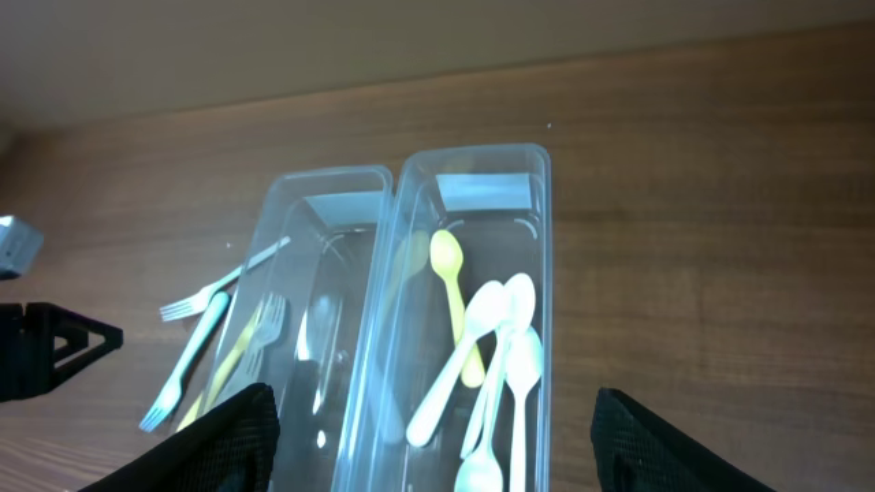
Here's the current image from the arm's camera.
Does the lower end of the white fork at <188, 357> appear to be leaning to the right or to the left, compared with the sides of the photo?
Left.

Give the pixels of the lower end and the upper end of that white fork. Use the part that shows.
<149, 431> and <223, 291>

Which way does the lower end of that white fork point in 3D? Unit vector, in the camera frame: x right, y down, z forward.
(-0.32, 0.87, -0.37)

